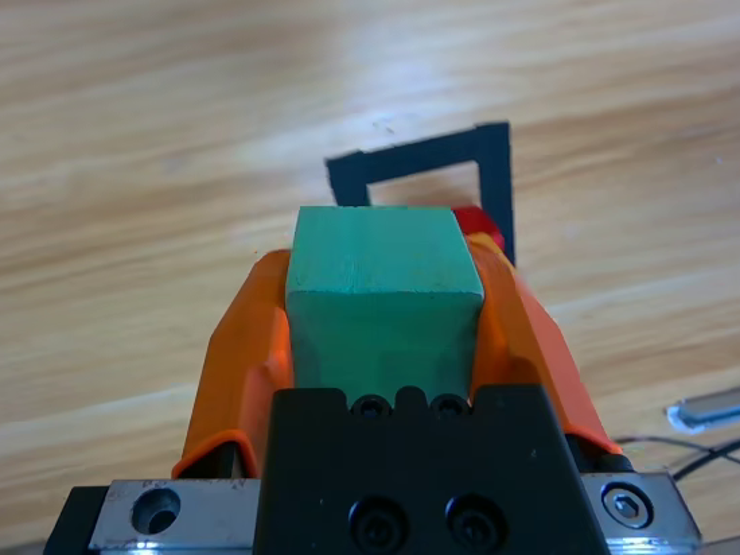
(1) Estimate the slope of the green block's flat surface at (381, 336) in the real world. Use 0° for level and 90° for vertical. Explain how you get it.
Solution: Normal (right, down, forward): (0.04, 0.55, -0.83)
Up: (0.14, 0.50, -0.85)
Result: 7°
